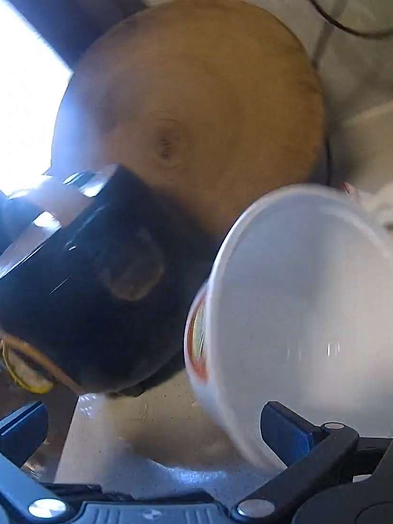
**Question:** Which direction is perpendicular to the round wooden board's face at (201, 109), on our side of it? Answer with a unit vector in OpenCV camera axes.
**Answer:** [-0.38, 0.33, -0.86]

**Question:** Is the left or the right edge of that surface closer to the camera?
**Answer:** the right edge

